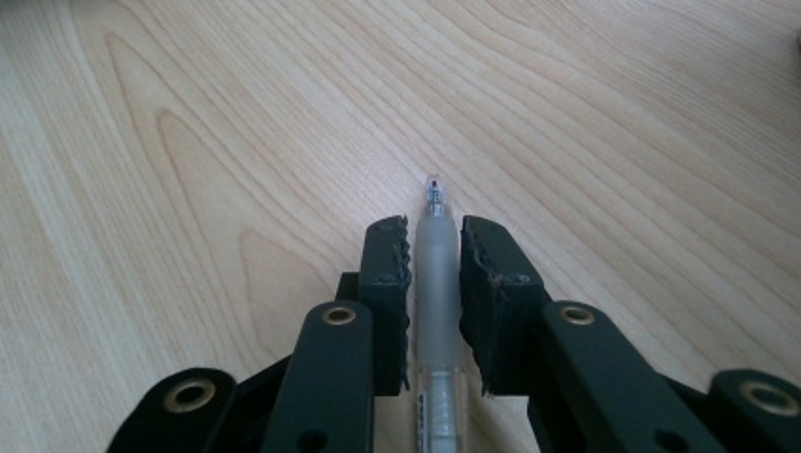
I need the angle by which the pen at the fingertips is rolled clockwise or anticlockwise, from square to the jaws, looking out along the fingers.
0 degrees

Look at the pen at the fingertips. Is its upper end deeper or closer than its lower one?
Deeper

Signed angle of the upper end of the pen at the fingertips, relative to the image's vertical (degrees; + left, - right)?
2

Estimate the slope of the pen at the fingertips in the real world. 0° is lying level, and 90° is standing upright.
0 degrees

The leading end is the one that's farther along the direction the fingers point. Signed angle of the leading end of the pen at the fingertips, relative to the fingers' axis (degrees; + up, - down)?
46

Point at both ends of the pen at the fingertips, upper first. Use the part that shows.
(433,176) and (444,452)

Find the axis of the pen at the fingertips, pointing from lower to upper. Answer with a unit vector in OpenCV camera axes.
x=0.00, y=-0.89, z=0.45

